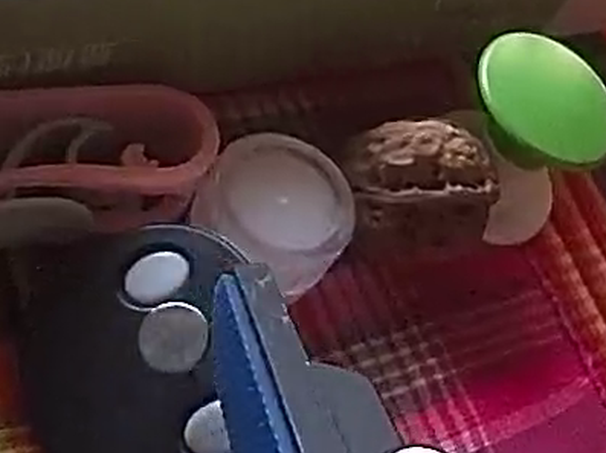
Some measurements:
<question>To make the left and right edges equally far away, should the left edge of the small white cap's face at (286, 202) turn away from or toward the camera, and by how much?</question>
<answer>Turn it 26° away from the camera.</answer>
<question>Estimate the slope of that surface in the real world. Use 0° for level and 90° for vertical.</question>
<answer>2°.</answer>
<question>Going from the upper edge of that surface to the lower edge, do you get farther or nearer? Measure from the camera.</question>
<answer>Nearer.</answer>
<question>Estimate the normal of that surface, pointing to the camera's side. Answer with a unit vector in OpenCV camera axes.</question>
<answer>[0.39, -0.47, -0.79]</answer>
